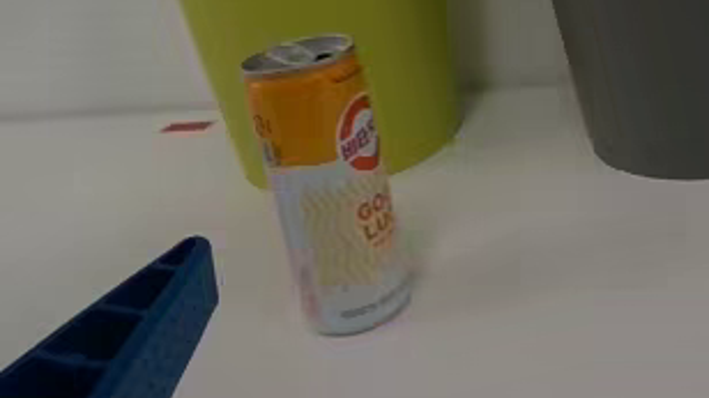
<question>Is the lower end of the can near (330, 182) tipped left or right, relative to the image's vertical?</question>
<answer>Right</answer>
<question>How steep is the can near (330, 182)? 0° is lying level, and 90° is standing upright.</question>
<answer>88°</answer>
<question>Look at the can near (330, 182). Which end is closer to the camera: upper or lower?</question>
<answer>The upper end</answer>
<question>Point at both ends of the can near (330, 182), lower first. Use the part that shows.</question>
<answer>(368, 329) and (294, 40)</answer>
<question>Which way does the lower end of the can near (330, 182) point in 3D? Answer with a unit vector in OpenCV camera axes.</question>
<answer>[0.24, 0.89, 0.38]</answer>
